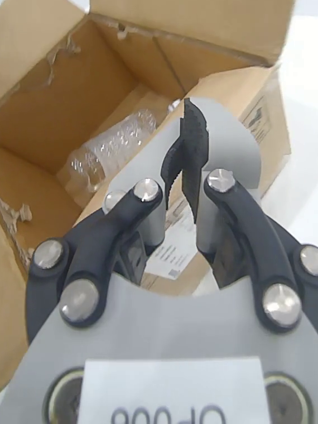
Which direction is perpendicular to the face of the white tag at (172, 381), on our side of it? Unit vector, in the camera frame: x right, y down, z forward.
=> (-0.06, -0.52, -0.85)
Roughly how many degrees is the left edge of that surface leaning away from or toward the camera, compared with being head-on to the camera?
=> 1° away
